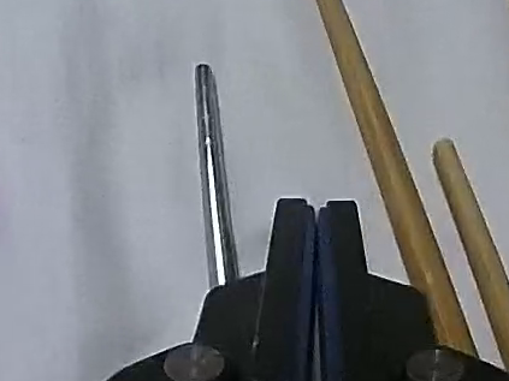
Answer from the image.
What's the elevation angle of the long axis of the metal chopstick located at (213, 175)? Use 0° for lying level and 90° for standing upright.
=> 1 deg
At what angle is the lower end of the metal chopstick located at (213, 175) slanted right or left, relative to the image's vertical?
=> 5 deg right
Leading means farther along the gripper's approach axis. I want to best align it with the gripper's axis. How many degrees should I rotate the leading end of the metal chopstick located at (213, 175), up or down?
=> turn it 48 deg down
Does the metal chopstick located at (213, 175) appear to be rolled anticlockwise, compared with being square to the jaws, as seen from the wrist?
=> yes
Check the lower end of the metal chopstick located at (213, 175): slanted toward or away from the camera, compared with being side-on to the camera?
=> toward the camera
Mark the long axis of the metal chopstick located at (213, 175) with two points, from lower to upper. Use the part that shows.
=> (225, 286) and (203, 63)
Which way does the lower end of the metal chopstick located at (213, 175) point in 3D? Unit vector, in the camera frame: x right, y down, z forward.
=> x=0.11, y=0.96, z=-0.27
